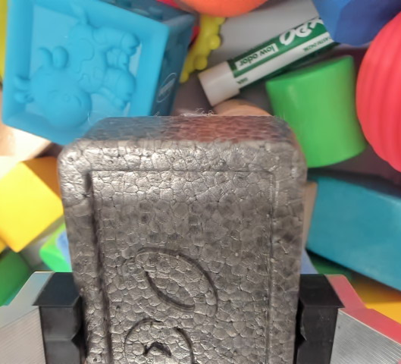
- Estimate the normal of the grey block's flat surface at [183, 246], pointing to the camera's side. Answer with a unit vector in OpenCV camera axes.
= (-0.10, 0.32, -0.94)
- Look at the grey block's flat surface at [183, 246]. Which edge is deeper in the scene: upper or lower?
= lower
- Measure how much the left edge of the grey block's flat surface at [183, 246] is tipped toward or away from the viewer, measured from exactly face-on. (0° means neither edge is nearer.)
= away by 9 deg
